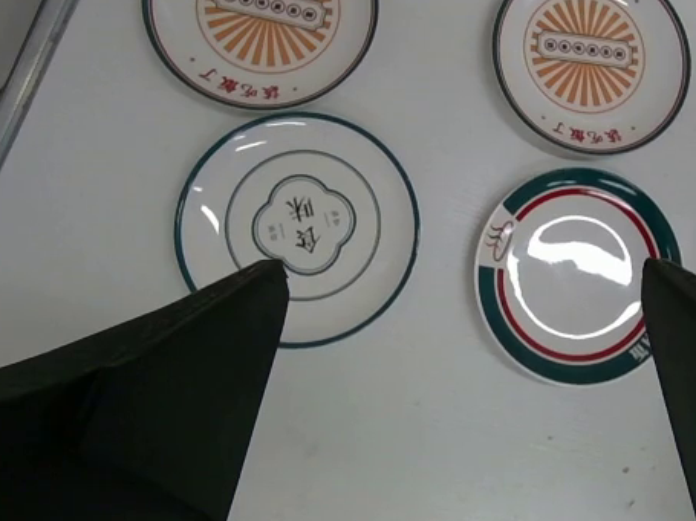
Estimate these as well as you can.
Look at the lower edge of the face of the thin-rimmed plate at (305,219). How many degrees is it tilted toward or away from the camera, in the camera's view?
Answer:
5 deg toward
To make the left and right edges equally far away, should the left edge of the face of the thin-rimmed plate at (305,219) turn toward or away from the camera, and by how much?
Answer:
Turn it 6 deg toward the camera
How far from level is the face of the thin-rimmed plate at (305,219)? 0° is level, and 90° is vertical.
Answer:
1 deg
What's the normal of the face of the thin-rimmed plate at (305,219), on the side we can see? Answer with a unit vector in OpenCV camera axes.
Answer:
x=-0.04, y=-0.02, z=-1.00
